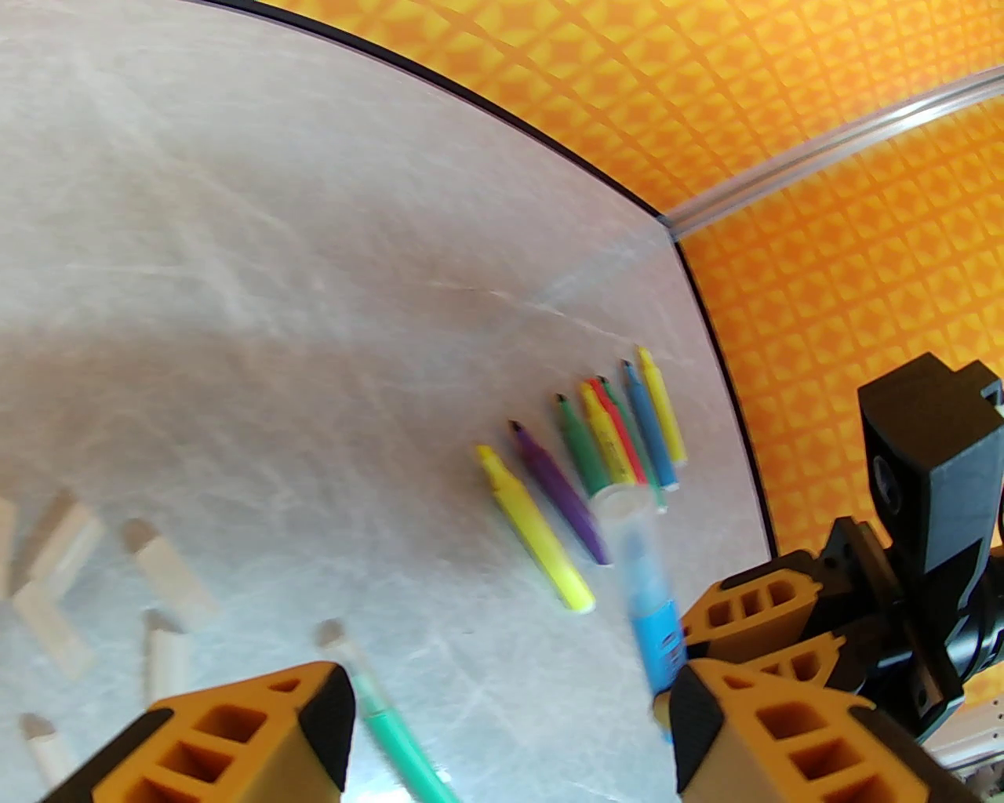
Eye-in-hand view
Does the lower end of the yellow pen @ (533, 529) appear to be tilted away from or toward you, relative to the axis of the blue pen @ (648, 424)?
Away from me.
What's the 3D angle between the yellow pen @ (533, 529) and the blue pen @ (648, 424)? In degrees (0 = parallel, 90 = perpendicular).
21°.
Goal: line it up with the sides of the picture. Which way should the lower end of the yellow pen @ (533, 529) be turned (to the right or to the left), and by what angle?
Turn it to the left by 32°.
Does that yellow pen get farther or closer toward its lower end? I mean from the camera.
Farther.
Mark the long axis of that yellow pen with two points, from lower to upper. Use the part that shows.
(587, 612) and (480, 444)
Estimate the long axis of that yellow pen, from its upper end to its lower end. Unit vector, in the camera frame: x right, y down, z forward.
[0.52, 0.85, 0.10]
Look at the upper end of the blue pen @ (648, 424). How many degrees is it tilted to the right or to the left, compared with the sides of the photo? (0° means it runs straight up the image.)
To the left by 19°.
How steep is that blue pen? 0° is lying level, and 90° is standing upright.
1°.
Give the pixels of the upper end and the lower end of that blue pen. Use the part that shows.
(625, 359) and (670, 489)
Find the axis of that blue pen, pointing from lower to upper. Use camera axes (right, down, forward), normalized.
[-0.31, -0.93, 0.17]
